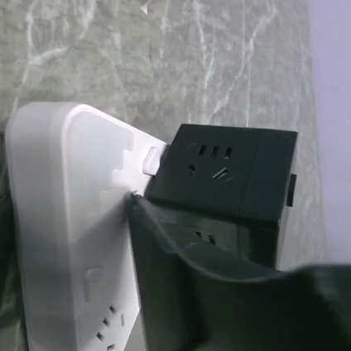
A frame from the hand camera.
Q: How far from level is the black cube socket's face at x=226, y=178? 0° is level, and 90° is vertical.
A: 76 degrees
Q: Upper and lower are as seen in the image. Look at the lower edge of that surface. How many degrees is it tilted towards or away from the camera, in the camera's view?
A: 39 degrees towards
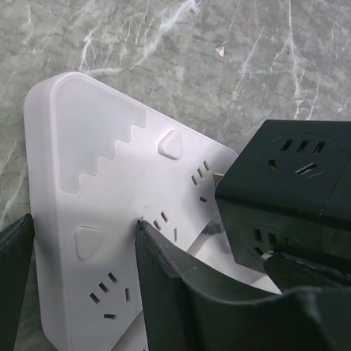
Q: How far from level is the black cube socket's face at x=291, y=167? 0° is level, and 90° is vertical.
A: 73 degrees
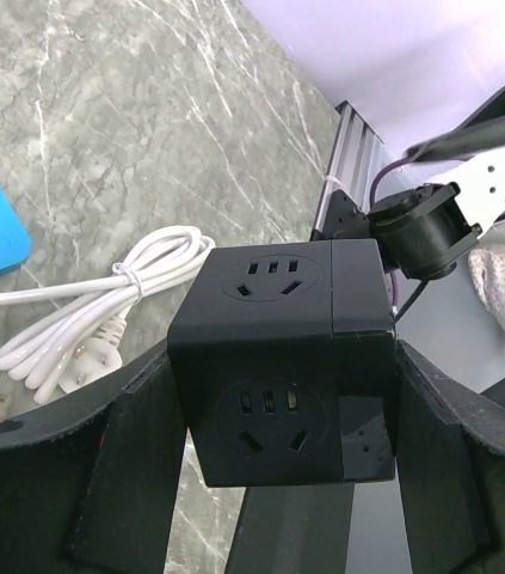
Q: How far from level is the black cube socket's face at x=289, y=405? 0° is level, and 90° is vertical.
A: 65 degrees
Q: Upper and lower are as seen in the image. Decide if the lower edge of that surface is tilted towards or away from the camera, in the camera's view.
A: away
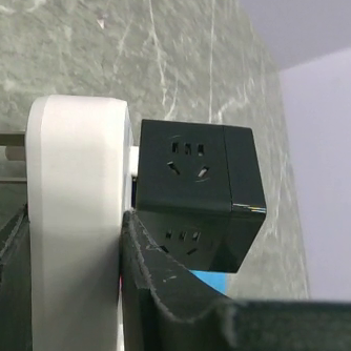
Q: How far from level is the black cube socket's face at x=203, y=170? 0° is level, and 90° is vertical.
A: 51 degrees
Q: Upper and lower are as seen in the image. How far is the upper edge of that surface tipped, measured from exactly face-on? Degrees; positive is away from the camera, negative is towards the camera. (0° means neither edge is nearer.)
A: 39
